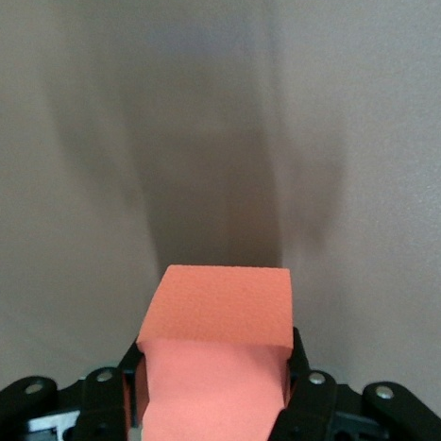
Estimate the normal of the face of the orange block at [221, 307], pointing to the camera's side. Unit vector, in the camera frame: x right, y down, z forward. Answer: x=0.01, y=-0.89, z=-0.46
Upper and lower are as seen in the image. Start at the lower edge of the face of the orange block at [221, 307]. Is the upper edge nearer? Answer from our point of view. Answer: no
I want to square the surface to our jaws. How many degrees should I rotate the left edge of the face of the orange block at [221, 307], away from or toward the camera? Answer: turn it away from the camera by 3°
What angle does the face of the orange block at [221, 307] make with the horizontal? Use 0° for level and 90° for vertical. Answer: 82°
